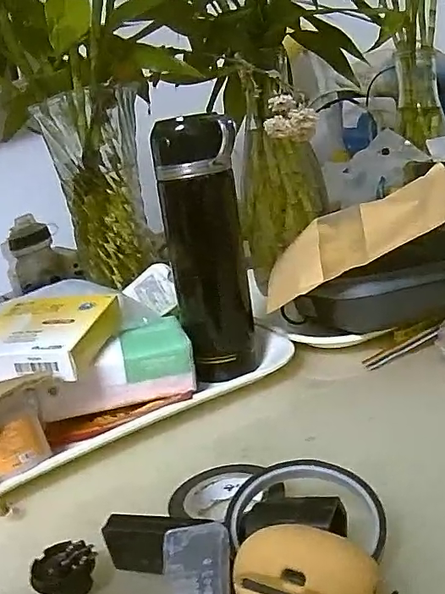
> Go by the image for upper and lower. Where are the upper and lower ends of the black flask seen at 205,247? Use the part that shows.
184,116 and 227,380
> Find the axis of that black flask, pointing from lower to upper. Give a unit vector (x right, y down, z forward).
[-0.16, -0.95, -0.27]
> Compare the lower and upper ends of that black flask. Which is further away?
Lower.
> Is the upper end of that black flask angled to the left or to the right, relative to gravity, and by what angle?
1° right.
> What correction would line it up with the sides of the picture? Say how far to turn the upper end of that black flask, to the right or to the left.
Turn it 9° right.
